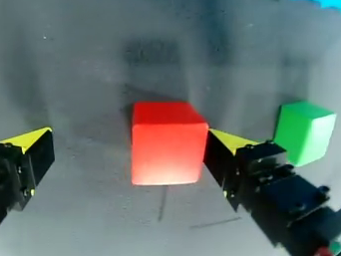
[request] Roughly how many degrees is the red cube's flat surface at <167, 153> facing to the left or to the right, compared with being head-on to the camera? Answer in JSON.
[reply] {"direction": "right", "degrees": 12}
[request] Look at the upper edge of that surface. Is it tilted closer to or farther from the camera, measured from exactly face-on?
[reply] Closer
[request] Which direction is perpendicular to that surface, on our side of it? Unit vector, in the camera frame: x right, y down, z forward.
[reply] (0.20, 0.39, -0.90)
